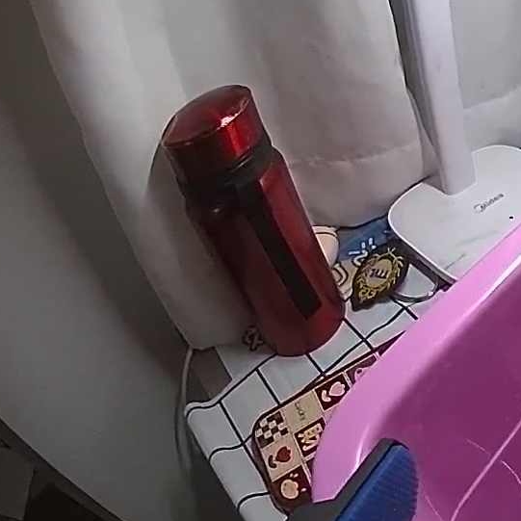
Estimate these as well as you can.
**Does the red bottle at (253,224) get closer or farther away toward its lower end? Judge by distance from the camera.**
Farther away

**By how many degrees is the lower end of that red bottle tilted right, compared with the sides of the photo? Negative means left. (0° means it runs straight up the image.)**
25

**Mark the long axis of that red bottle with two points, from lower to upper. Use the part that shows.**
(317,347) and (201,95)

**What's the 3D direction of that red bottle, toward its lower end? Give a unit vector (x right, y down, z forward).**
x=0.42, y=0.77, z=0.48

